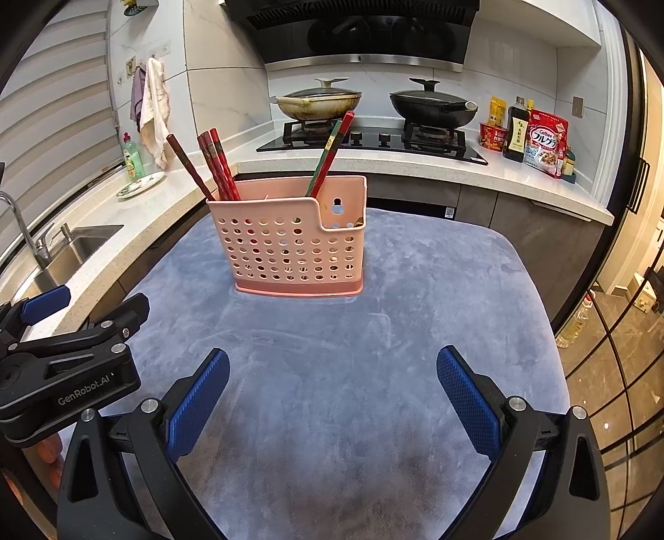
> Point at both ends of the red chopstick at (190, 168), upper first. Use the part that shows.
(168, 135) and (212, 201)
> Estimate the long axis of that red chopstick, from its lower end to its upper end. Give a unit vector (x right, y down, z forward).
x=-0.18, y=-0.50, z=-0.85
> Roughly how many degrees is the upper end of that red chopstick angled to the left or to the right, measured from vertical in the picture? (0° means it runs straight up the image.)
left by 34 deg
